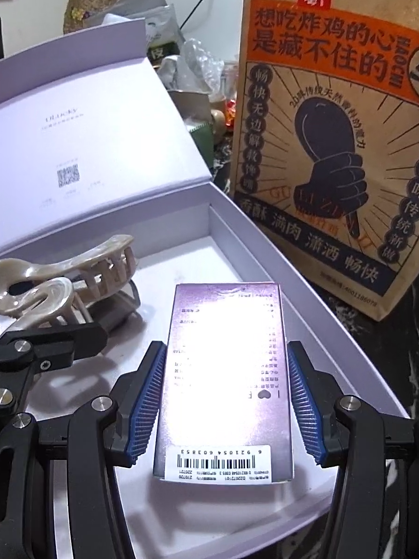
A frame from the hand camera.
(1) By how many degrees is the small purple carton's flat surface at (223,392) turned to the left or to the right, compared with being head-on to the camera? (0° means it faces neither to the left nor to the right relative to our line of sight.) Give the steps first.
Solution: Normal (right, down, forward): x=-0.08, y=-0.62, z=-0.78
Result: 2° left
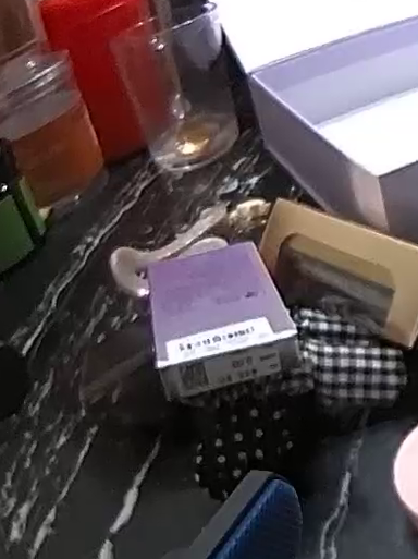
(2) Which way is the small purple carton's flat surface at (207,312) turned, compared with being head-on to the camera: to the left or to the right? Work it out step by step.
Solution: Normal (right, down, forward): x=-0.18, y=-0.90, z=-0.41
Result: Left
